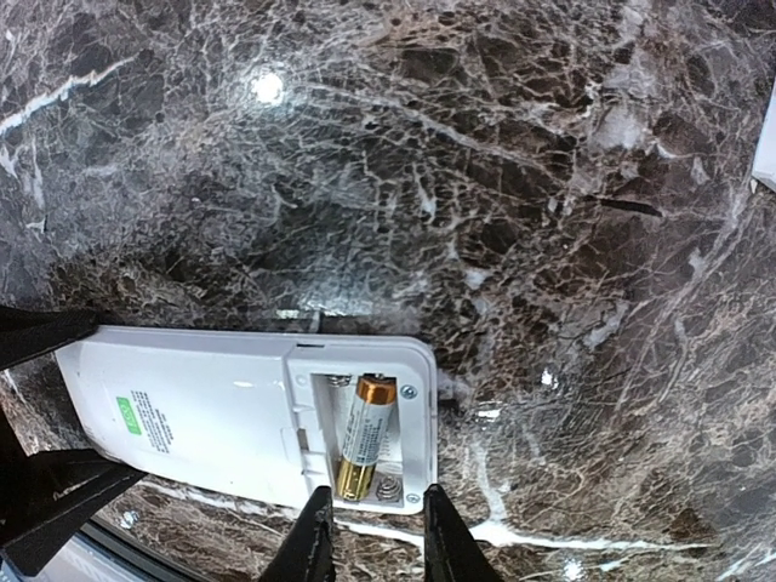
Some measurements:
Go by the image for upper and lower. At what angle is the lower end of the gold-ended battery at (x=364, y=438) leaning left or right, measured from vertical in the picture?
14 deg left
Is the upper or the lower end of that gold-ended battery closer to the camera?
upper
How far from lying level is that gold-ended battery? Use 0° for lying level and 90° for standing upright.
0 deg
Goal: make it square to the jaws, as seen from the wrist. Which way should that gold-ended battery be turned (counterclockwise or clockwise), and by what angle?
turn it 11 deg counterclockwise
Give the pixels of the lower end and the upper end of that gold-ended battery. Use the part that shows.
(x=349, y=500) and (x=379, y=375)
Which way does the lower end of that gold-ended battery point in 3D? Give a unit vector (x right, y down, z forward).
[-0.20, 0.92, 0.34]
